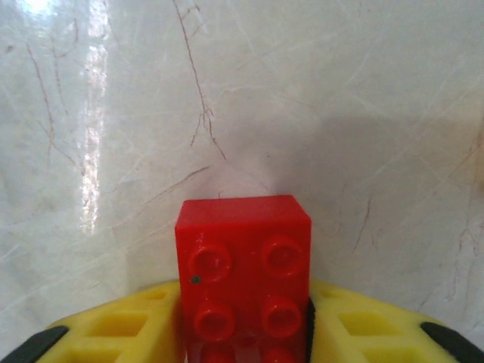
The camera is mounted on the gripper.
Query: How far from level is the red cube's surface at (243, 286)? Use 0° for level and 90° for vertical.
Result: 3°
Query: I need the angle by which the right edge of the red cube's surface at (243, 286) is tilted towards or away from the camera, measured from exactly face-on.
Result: 5° away from the camera
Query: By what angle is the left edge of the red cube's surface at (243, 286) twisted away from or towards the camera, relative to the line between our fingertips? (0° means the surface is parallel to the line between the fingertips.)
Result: 4° towards the camera
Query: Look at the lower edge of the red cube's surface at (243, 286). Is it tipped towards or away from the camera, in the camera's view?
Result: Away from the camera
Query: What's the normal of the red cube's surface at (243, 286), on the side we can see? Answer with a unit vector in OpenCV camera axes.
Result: x=0.07, y=0.22, z=-0.97
